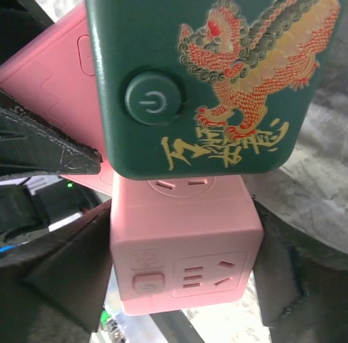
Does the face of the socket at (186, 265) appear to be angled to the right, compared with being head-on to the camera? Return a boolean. true
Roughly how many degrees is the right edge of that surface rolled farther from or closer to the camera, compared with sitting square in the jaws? 11° farther
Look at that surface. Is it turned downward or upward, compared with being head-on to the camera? down
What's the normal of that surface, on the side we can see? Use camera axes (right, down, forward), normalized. x=0.12, y=0.58, z=-0.80
